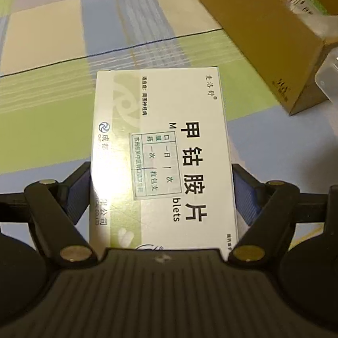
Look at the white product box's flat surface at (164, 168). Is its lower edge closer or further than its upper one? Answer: closer
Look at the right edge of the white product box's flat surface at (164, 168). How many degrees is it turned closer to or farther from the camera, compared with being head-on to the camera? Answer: closer by 1°
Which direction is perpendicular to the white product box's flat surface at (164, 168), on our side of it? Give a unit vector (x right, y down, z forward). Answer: (0.00, -0.24, -0.97)
